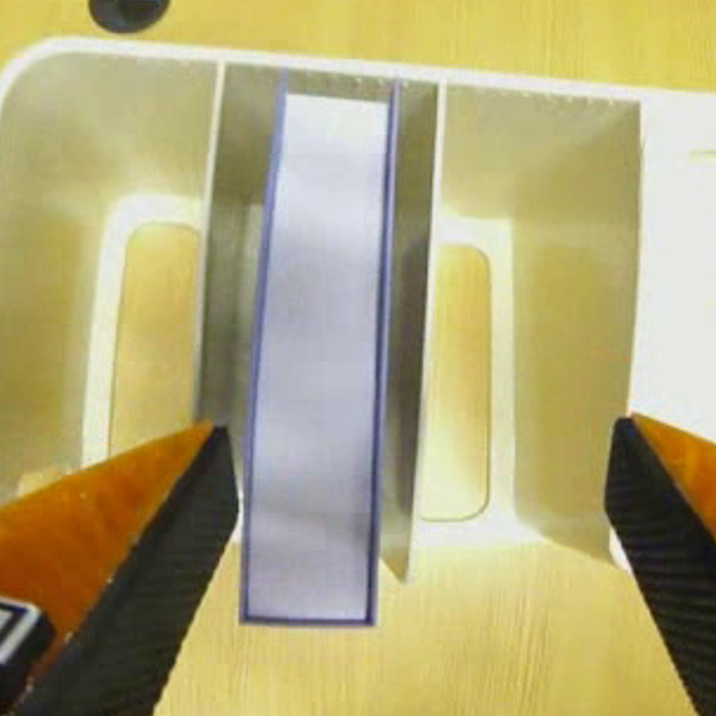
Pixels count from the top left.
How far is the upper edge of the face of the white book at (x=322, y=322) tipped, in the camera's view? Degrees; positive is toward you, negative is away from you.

-6

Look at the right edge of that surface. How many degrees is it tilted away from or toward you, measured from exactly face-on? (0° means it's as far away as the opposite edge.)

5 degrees away

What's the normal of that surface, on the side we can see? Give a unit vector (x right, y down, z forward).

x=0.13, y=-0.06, z=-0.99

